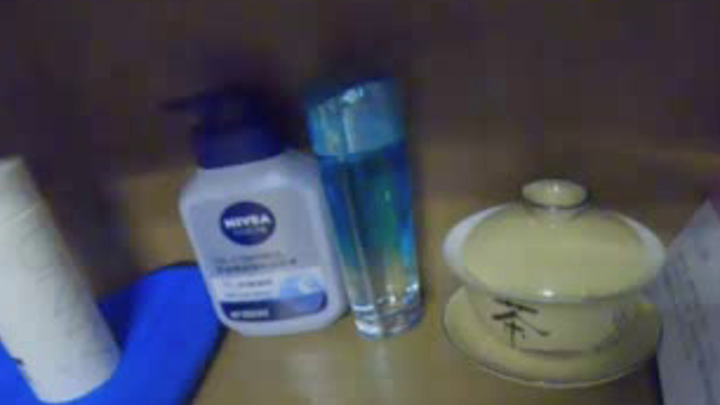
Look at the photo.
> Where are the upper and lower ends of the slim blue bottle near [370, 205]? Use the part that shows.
[348, 78] and [392, 335]
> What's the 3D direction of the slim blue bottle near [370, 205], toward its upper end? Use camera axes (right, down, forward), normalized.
(-0.14, -0.86, -0.49)
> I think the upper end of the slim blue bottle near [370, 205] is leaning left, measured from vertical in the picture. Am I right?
Yes.
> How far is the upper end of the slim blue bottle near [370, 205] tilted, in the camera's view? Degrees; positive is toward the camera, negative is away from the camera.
31
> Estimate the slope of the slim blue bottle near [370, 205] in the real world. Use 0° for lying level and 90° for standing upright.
86 deg.
